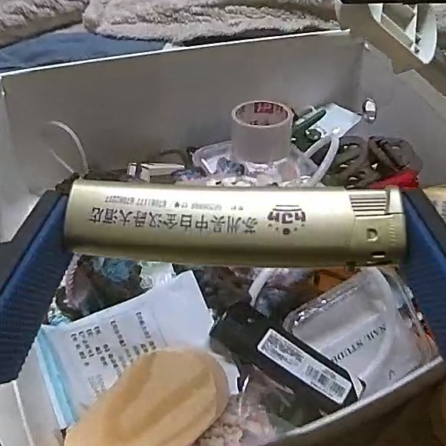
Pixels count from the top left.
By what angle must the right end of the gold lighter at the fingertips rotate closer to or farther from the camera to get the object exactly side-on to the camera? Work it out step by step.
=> Ends: right x=405, y=223; left x=65, y=217
Axis, left to right (right, down, forward): (1.00, 0.02, -0.06)
Result: Turn it 2° farther from the camera
